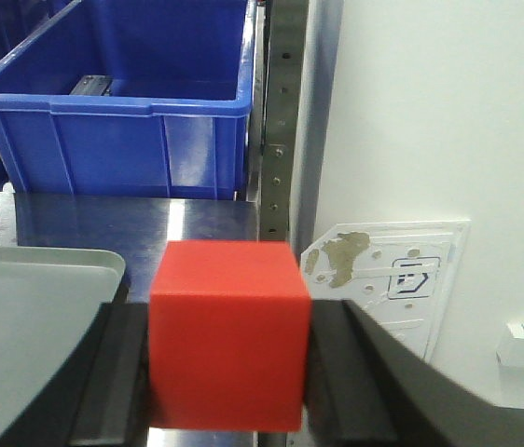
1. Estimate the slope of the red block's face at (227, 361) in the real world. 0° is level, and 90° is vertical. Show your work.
Normal (right, down, forward): [0.18, 0.43, -0.89]
Up: [0.06, -0.84, -0.53]
Result: 83 degrees
